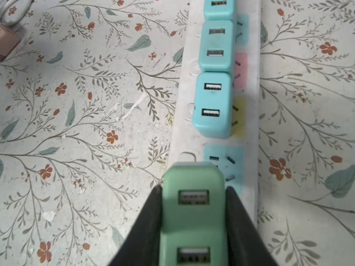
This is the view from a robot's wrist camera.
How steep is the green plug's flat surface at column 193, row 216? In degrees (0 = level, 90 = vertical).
12 degrees
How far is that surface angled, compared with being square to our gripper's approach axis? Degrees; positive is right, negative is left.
-3
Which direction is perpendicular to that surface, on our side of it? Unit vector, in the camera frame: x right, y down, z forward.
(-0.11, -0.04, -0.99)
